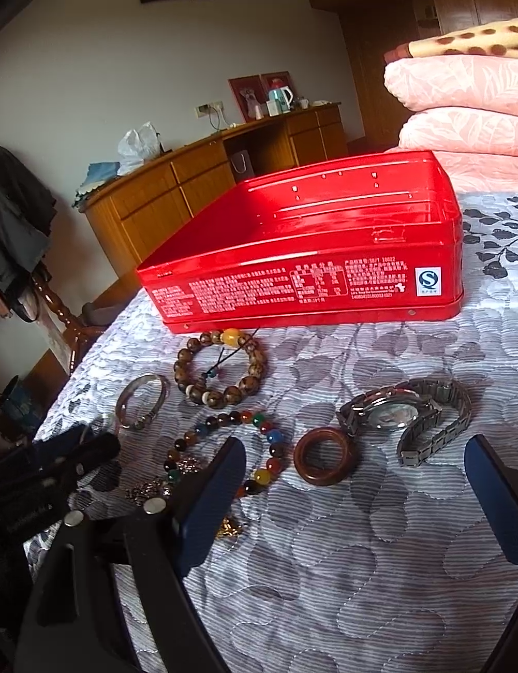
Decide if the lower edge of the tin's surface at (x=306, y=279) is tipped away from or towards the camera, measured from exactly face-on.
away from the camera
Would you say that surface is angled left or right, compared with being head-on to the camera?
left
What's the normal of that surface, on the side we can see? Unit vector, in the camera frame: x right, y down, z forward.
x=-0.34, y=0.68, z=-0.65
